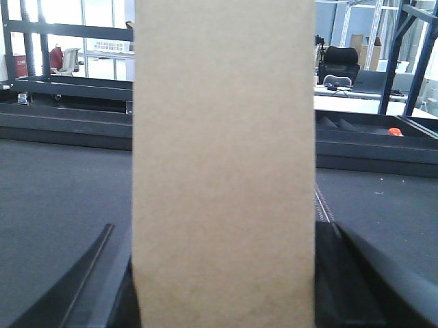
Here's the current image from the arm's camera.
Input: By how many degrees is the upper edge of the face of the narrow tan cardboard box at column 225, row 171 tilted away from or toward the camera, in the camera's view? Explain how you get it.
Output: Normal (right, down, forward): [0.01, 0.06, -1.00]
Result: 4° toward
